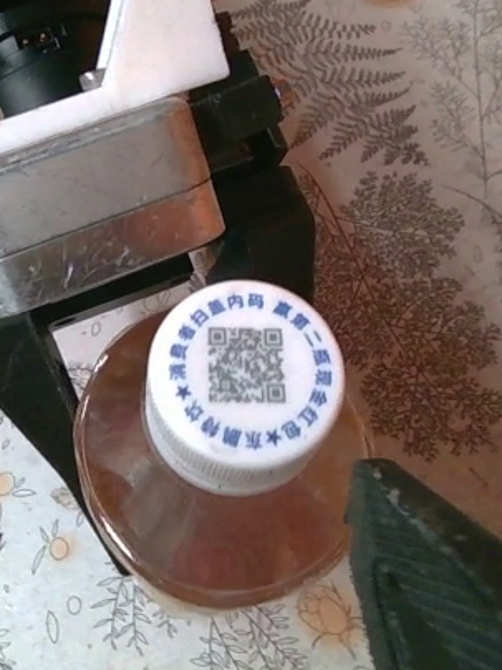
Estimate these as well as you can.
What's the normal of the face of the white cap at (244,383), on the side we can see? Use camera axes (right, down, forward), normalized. x=0.13, y=-0.31, z=-0.94
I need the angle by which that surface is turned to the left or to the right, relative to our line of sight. 7° right
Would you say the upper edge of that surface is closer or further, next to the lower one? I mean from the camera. further
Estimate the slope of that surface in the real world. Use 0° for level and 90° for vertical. 8°
